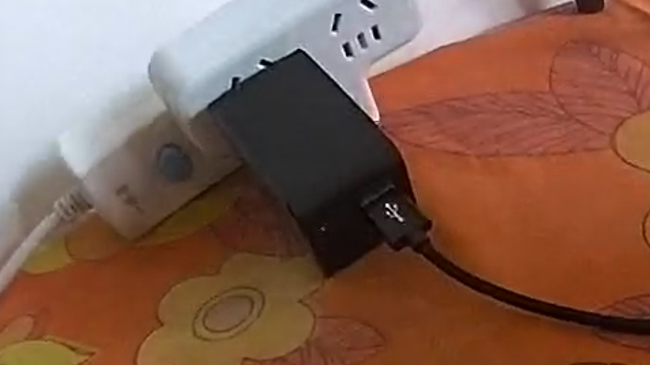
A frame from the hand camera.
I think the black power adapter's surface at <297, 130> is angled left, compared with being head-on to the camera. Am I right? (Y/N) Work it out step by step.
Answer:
Normal (right, down, forward): (-0.28, -0.60, -0.75)
Result: Y
